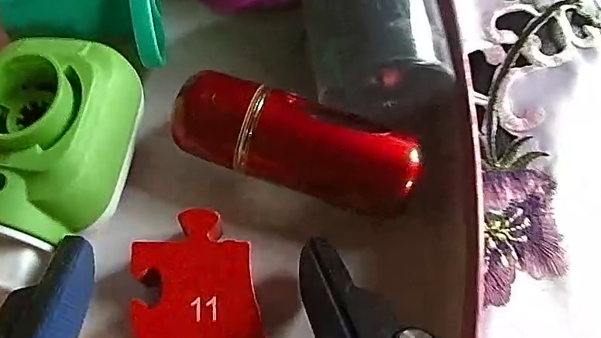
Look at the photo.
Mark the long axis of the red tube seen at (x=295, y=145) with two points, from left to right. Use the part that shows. (x=175, y=101) and (x=415, y=189)
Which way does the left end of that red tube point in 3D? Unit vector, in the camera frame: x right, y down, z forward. [-0.94, -0.35, -0.01]
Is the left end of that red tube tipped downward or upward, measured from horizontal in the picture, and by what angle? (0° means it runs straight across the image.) 20 deg upward
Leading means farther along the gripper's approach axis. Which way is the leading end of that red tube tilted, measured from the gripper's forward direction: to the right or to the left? to the left
